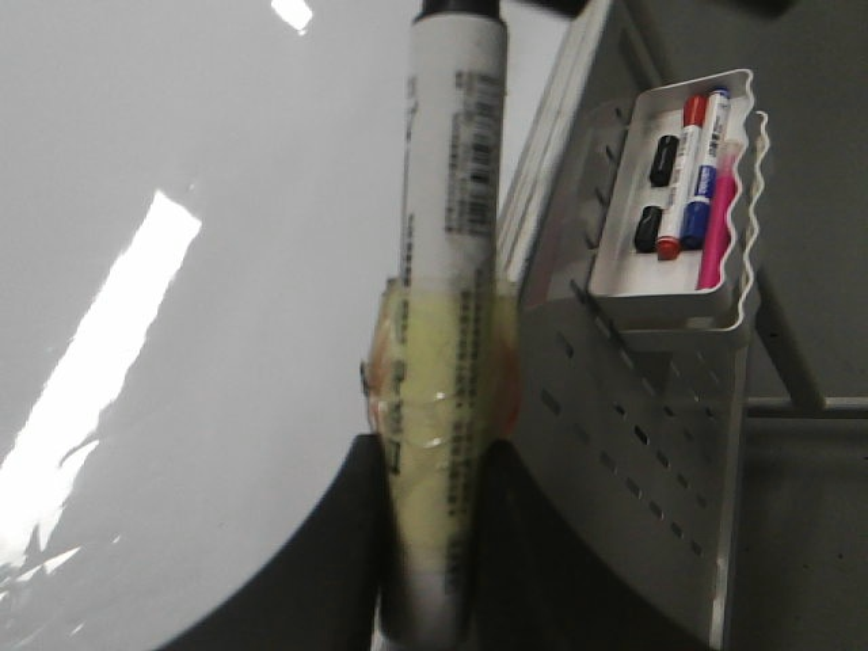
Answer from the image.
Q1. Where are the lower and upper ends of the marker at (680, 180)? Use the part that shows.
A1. (663, 260) and (699, 95)

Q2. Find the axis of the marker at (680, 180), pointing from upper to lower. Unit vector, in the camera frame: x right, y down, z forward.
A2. (-0.32, 0.85, -0.41)

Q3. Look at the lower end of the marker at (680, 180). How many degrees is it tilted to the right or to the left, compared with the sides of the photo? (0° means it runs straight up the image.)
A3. left by 12 degrees

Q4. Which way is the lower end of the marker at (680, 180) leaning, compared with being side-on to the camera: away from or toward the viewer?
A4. toward

